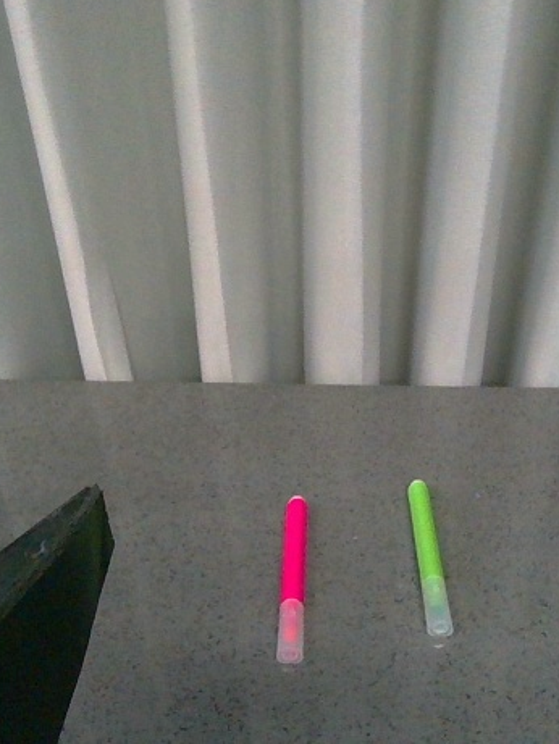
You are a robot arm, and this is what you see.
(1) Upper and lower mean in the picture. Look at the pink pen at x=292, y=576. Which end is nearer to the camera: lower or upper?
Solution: The lower end.
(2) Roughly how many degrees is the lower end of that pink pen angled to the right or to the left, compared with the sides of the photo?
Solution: To the left by 2°.
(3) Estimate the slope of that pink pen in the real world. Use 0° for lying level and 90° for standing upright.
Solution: 2°.
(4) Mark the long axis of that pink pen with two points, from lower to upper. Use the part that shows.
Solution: x=289, y=662 and x=296, y=496
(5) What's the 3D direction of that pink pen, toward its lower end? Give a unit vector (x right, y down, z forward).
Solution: (-0.05, 0.52, -0.85)
